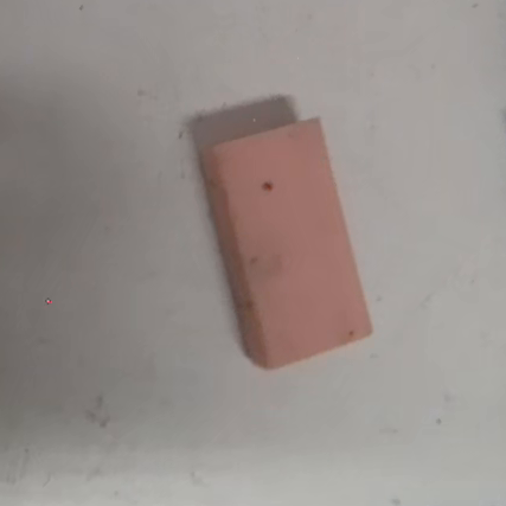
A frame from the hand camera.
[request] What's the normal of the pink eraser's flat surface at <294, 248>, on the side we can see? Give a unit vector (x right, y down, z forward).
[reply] x=0.40, y=0.05, z=-0.92
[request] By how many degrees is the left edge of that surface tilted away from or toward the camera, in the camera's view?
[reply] Toward by 26°.
